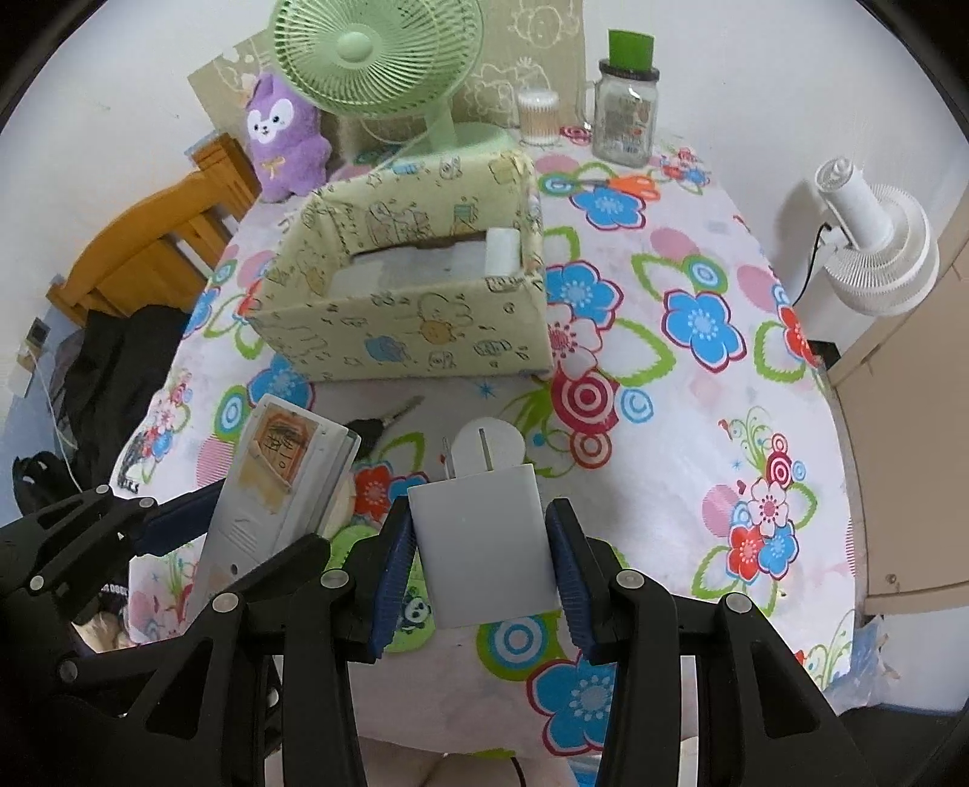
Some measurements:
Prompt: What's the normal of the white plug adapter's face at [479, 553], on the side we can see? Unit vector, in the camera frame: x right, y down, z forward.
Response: [-0.08, -0.34, -0.94]

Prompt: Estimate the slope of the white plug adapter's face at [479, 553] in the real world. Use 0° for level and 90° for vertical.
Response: 7°

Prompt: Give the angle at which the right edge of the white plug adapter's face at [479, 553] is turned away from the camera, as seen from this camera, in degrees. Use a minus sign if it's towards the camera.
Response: -5

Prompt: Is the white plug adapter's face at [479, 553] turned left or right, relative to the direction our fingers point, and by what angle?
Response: left by 6°

